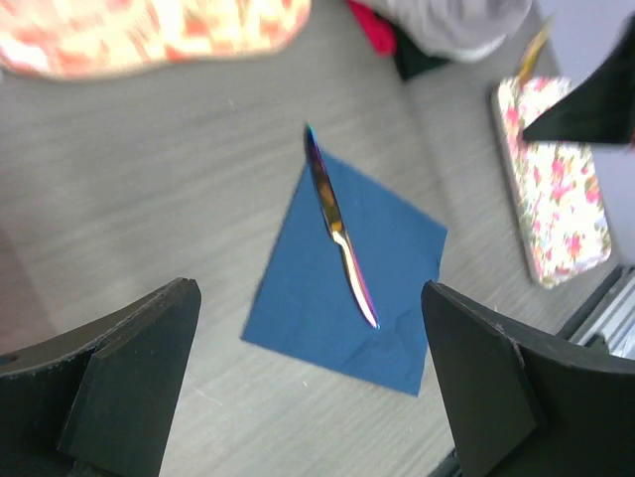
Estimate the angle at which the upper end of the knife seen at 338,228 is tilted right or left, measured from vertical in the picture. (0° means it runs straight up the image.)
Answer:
19° left.
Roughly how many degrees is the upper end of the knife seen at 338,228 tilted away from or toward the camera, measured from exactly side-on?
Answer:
4° toward.
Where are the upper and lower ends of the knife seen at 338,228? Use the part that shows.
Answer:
302,127 and 373,330
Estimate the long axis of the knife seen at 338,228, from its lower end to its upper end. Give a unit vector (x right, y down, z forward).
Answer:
[-0.33, -0.94, -0.06]
